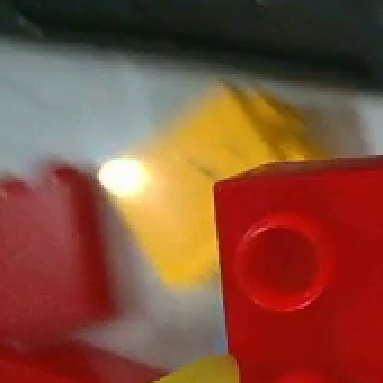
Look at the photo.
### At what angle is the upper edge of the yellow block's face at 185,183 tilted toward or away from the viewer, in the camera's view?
2° away from the viewer.

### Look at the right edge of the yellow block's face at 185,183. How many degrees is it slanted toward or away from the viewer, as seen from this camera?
26° toward the viewer.

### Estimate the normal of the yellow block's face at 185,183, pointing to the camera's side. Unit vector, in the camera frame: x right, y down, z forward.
[-0.43, -0.02, -0.90]

